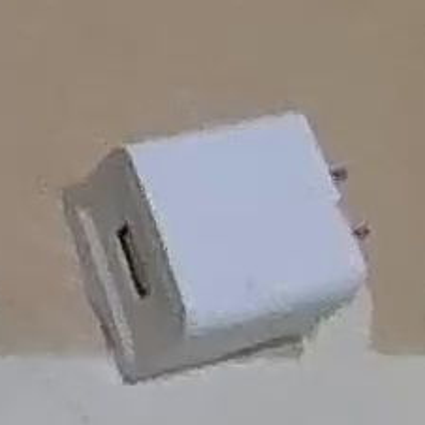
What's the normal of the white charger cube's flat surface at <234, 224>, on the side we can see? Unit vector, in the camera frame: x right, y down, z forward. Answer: [0.54, -0.41, -0.73]
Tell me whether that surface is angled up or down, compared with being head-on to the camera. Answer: up
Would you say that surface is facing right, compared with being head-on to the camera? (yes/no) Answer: yes
